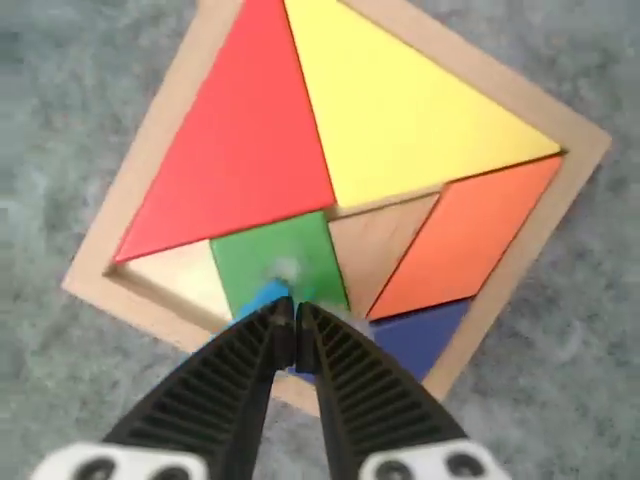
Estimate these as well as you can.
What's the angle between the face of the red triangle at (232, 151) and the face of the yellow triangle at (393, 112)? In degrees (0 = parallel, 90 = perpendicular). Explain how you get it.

Normal (right, down, forward): x=0.01, y=0.17, z=-0.98
Other normal: x=0.02, y=0.17, z=-0.98
Result: 0 degrees

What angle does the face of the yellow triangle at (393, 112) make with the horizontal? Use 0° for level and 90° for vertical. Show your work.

Normal (right, down, forward): x=0.02, y=0.17, z=-0.98
Up: x=0.01, y=0.15, z=-0.99
Result: 1 degree

